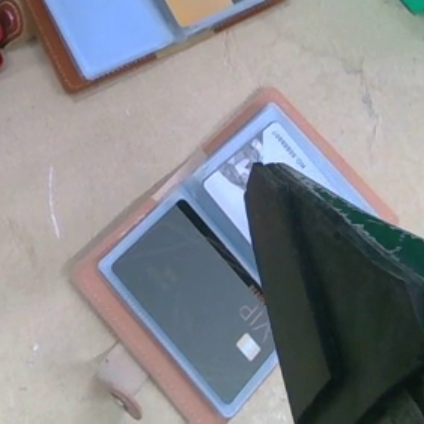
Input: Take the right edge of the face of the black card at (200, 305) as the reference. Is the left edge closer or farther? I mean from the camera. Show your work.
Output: Normal (right, down, forward): [0.37, -0.14, -0.92]
Result: Closer
